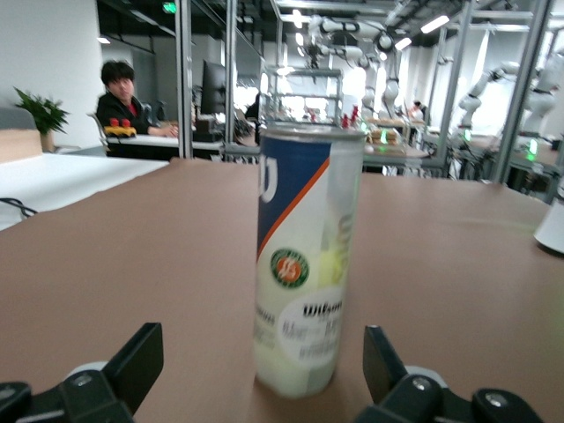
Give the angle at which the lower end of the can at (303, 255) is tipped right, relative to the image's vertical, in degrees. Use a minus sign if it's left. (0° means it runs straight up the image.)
-5
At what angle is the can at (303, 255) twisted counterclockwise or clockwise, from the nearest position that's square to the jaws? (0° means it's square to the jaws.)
clockwise by 5°
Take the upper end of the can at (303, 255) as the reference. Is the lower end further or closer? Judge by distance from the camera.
further
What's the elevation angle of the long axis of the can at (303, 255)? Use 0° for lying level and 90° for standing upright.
88°
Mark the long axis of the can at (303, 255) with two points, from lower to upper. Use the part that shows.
(291, 396) and (315, 125)
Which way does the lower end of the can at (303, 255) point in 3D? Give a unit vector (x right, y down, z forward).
(-0.06, 0.95, 0.32)
